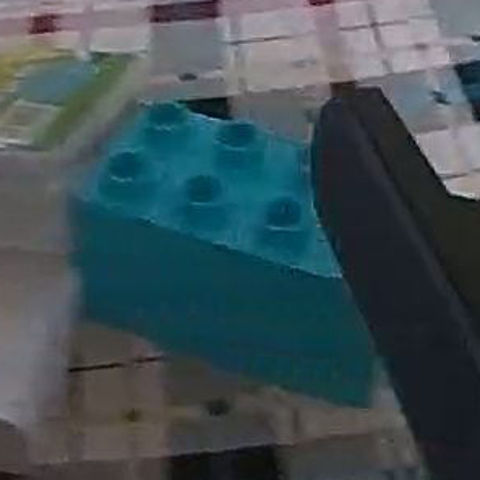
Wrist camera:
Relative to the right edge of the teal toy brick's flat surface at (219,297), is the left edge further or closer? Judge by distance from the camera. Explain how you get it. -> Normal (right, down, forward): [-0.40, 0.66, -0.63]
Result: further
